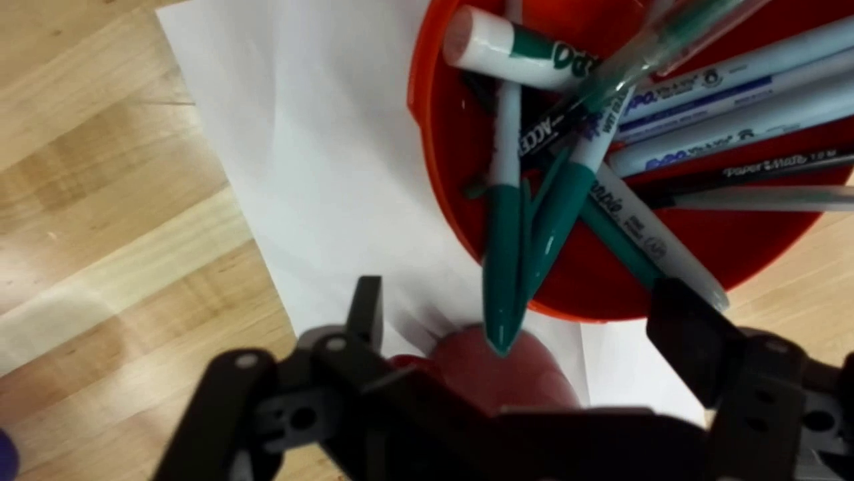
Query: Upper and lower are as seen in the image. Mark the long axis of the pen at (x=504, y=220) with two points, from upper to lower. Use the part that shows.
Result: (x=509, y=81) and (x=498, y=355)
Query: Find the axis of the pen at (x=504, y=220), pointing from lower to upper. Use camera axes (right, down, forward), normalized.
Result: (0.09, -0.95, 0.31)
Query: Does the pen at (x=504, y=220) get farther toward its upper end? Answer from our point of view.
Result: Yep
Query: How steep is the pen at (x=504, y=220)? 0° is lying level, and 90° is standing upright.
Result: 39 degrees
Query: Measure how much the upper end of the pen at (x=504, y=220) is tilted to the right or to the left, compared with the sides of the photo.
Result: Right by 2 degrees
